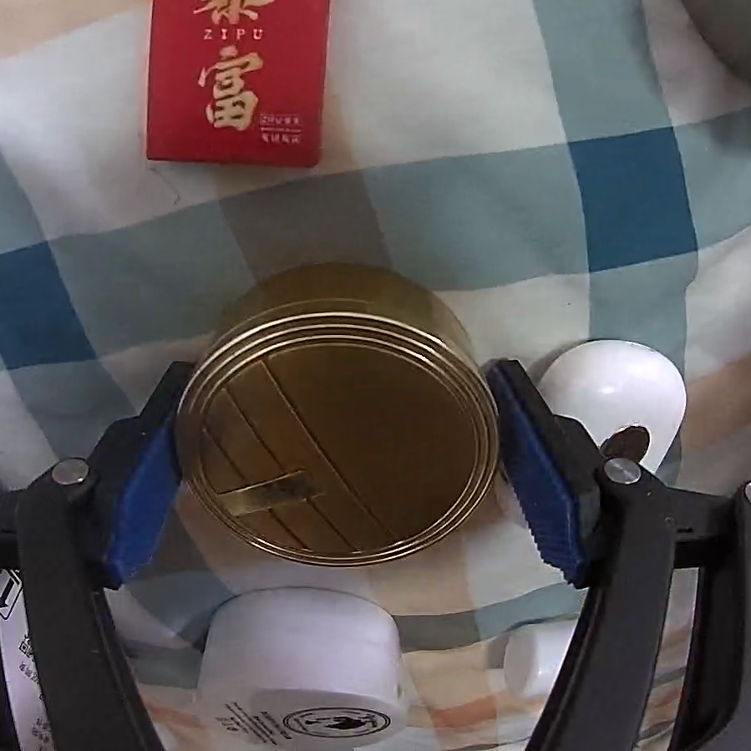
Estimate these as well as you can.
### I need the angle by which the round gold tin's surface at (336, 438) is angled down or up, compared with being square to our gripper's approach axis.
up by 6°

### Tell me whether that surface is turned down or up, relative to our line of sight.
down

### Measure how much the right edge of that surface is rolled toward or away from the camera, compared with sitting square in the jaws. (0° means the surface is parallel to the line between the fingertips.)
toward by 1°

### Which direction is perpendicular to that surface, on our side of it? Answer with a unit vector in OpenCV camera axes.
[0.05, 0.42, -0.90]

